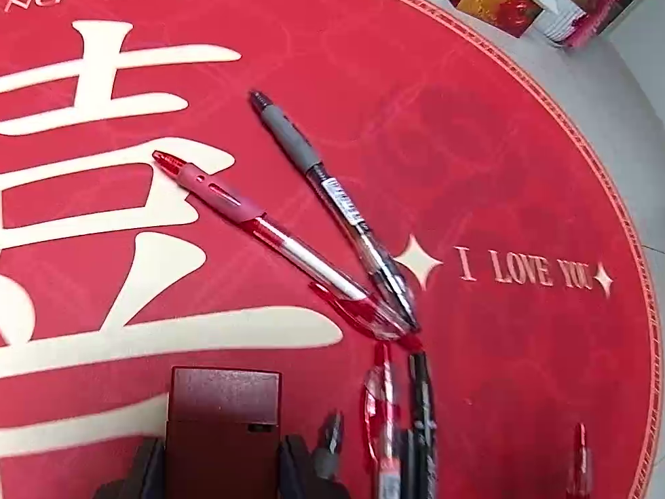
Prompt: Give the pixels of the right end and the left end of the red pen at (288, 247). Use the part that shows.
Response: (414, 355) and (154, 150)

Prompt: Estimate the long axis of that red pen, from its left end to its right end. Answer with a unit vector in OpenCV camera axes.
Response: [0.77, 0.63, 0.08]

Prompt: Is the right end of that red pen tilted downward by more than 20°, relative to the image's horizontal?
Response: Yes.

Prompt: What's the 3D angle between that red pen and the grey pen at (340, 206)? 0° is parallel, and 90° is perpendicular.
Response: 22°.

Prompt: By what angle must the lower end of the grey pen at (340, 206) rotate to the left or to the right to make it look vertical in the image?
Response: Turn it 35° to the left.

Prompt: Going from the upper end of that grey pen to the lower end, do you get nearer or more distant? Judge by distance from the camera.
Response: Nearer.

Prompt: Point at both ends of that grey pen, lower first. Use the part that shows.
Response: (419, 330) and (250, 91)

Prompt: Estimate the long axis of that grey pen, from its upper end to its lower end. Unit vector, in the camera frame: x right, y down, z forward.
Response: [0.54, 0.83, -0.14]

